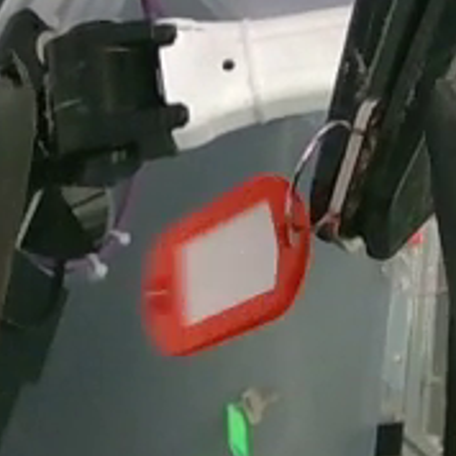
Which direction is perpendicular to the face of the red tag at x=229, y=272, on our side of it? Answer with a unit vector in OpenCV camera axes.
x=-0.64, y=-0.36, z=-0.68
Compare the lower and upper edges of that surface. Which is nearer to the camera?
Lower.
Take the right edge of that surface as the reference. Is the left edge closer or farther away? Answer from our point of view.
Farther away.
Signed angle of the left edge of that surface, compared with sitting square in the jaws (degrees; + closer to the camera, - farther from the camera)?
-38
